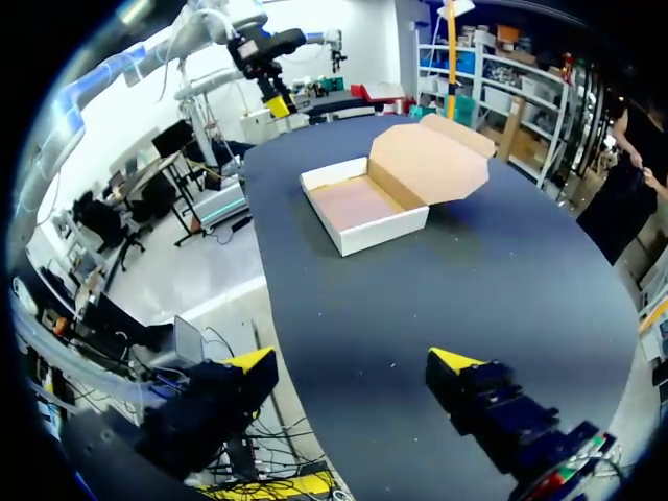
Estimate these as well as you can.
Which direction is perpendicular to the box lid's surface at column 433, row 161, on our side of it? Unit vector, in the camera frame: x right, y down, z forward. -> [-0.54, -0.42, -0.73]
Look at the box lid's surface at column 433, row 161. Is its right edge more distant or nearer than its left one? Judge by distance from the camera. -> Nearer
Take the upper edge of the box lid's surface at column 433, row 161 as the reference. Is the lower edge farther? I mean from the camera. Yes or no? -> No
